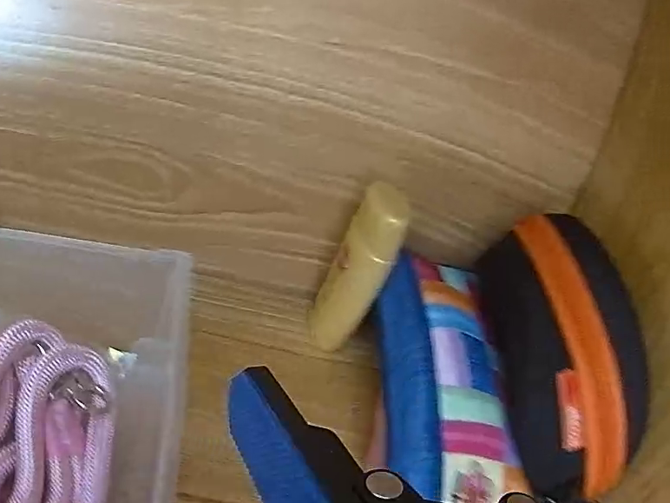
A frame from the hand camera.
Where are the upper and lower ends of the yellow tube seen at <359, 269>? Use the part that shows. <393, 186> and <320, 351>
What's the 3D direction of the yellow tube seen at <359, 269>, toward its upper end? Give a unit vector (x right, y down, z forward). [0.33, -0.79, -0.52]
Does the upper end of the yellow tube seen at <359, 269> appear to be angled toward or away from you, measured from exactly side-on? Toward
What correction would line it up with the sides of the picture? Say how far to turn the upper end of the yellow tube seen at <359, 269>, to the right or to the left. Turn it 24° left
